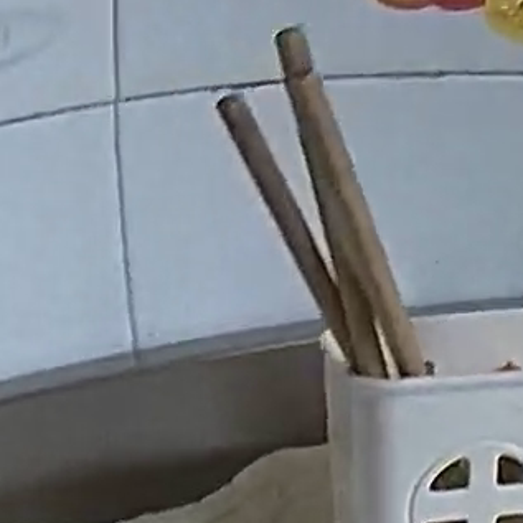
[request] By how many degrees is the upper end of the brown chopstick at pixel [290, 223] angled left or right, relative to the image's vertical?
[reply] 26 degrees left.
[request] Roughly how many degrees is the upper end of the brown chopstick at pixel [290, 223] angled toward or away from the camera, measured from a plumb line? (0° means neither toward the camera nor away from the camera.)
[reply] 18 degrees toward the camera.
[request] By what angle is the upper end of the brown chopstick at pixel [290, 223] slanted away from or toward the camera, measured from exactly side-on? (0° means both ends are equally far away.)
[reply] 27 degrees toward the camera.
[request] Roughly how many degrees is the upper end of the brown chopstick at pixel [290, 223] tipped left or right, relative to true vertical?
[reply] 21 degrees left.
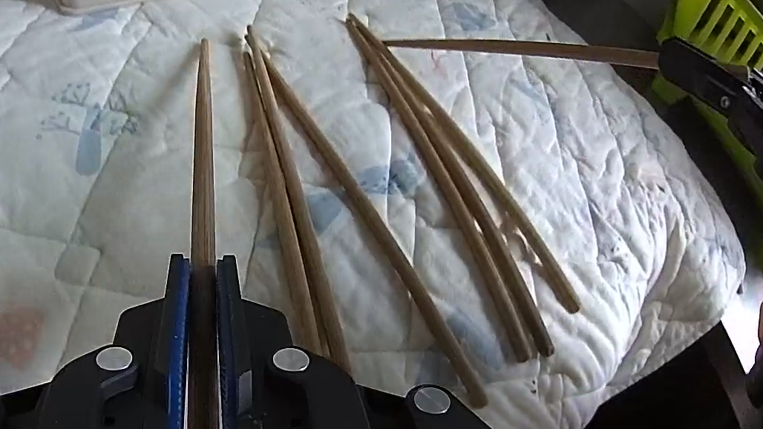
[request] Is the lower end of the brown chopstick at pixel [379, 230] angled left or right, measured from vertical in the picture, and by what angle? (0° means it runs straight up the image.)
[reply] 32 degrees right.
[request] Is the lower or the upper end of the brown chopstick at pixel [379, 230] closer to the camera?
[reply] The lower end.
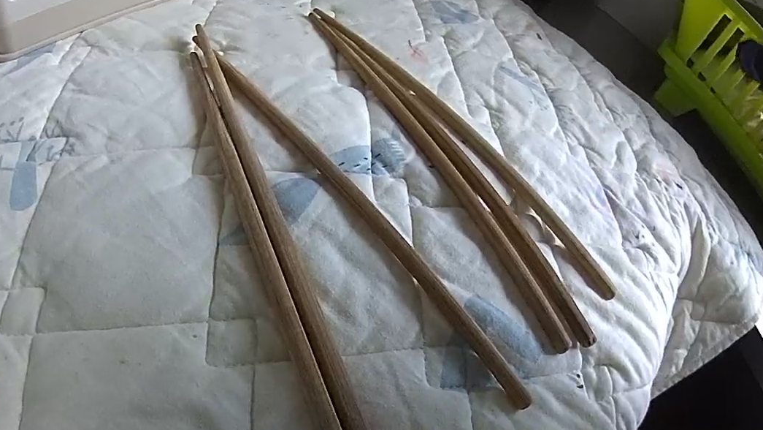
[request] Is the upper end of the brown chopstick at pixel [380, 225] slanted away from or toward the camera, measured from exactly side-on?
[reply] Away from the camera.
